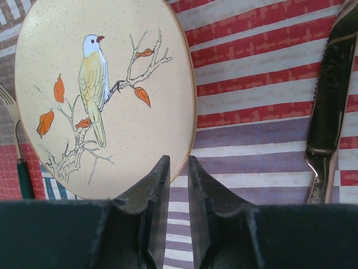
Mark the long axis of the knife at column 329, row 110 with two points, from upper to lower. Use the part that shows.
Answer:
column 345, row 0 and column 315, row 205
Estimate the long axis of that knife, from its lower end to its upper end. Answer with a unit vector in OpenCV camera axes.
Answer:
(0.00, -0.98, -0.21)
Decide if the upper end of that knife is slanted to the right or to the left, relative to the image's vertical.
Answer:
right
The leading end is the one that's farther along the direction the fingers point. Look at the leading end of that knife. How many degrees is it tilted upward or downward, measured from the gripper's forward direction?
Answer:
51 deg up
